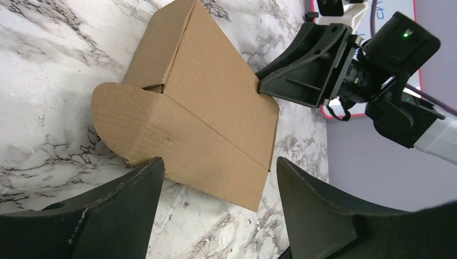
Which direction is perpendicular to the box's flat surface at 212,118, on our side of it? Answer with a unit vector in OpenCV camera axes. (0.82, -0.02, -0.57)
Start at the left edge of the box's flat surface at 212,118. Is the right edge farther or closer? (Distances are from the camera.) farther
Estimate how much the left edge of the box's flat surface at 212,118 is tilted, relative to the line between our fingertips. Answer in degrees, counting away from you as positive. -55
